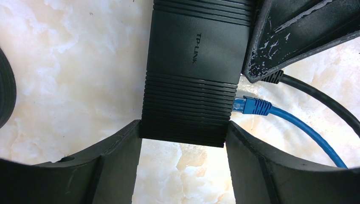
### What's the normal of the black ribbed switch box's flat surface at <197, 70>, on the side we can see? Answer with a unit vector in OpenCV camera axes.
[0.02, 0.26, -0.96]

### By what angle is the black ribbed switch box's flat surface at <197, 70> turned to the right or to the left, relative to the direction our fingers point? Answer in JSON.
{"direction": "right", "degrees": 3}

